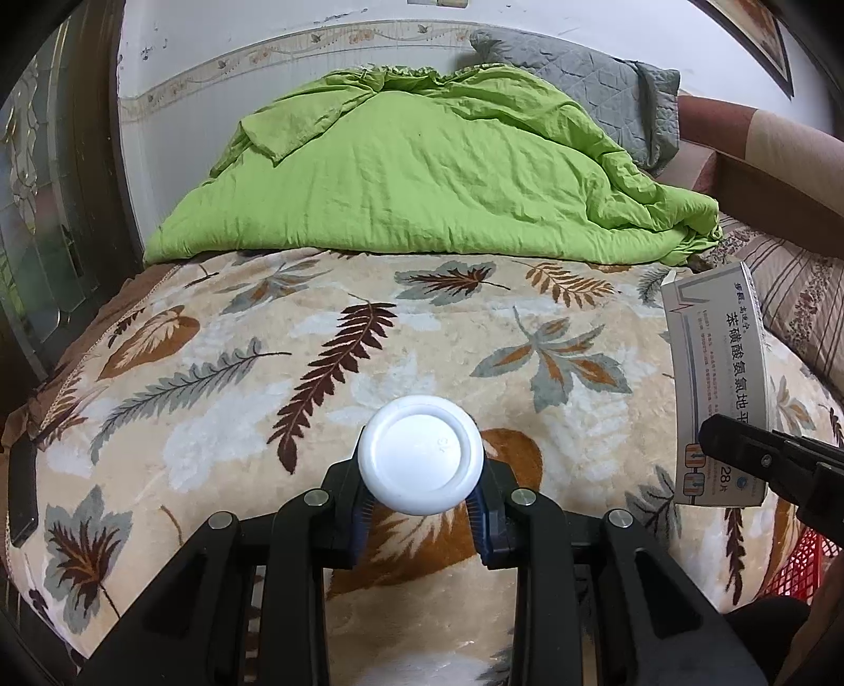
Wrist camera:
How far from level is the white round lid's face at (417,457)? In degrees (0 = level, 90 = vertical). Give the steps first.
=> Normal (right, down, forward): [0.11, -0.47, -0.88]
Up: [0.01, -0.81, -0.59]
Result: 26°
